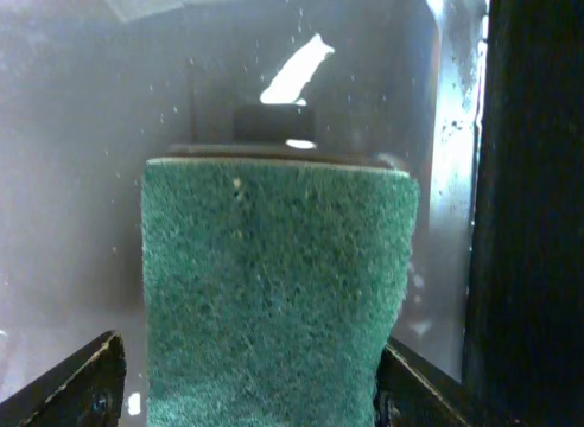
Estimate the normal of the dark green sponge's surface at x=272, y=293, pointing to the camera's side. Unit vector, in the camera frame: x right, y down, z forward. [0.06, 0.19, -0.98]
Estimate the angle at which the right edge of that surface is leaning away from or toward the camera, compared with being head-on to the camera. 0 deg.
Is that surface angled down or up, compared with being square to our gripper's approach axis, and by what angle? 14 deg up.
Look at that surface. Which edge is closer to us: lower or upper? Upper.
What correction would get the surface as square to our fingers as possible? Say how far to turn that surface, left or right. Turn it 3 deg right.
